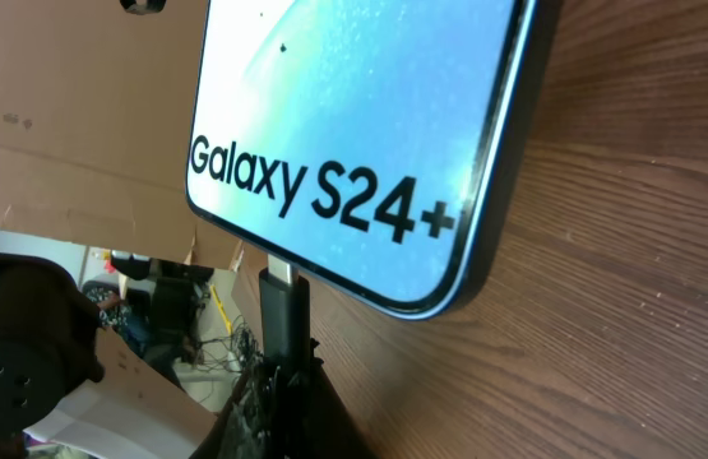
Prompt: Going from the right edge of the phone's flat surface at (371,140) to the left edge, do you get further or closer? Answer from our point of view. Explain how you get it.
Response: Normal (right, down, forward): [-0.62, -0.04, -0.79]
Result: further

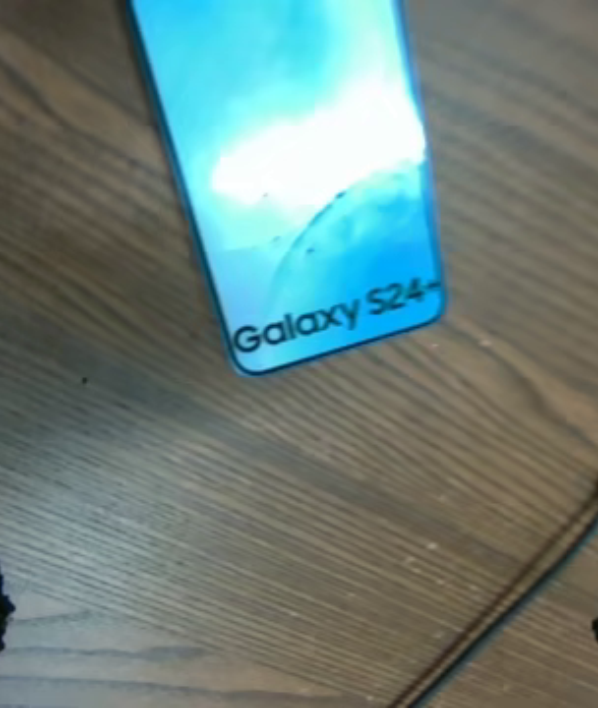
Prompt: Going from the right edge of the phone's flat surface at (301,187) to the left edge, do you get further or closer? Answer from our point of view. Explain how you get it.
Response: Normal (right, down, forward): [0.18, 0.34, -0.92]
Result: closer

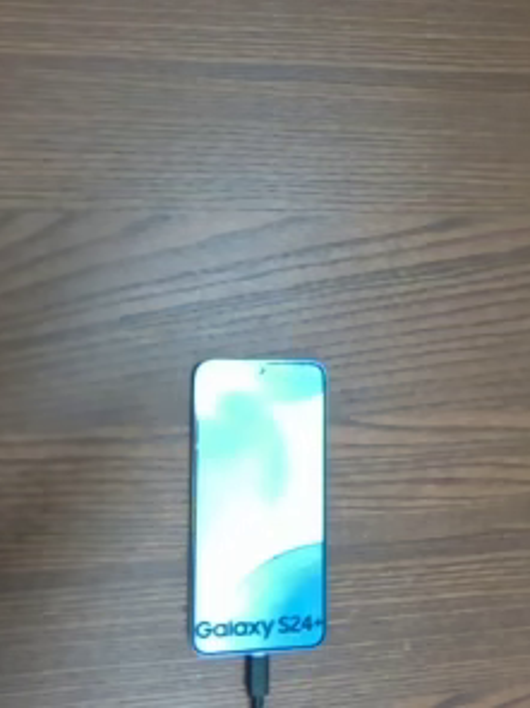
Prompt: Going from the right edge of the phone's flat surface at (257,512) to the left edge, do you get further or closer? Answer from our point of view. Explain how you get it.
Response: Normal (right, down, forward): [0.20, -0.02, -0.98]
Result: closer

